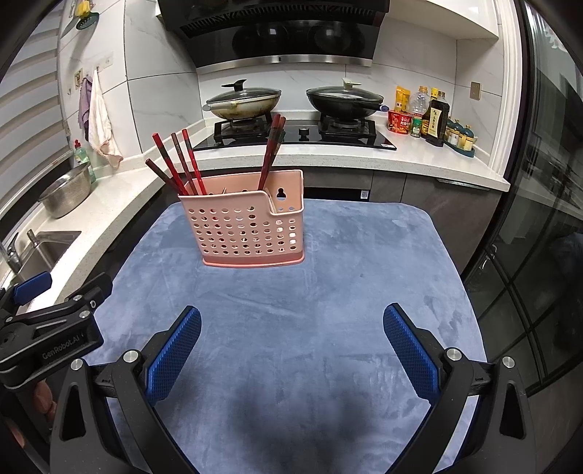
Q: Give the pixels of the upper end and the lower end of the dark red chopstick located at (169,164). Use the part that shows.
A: (154,133) and (186,196)
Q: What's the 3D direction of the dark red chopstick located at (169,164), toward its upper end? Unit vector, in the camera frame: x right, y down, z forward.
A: (-0.16, -0.66, -0.73)
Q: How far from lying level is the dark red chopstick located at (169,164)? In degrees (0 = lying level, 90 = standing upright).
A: 80°.
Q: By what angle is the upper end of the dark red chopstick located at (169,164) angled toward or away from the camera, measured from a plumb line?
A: Toward the camera by 2°.
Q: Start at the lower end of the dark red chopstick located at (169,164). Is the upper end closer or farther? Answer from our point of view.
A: Closer.
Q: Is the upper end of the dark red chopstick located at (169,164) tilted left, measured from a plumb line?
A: Yes.
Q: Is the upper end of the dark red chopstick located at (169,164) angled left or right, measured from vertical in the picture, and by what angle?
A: Left by 27°.
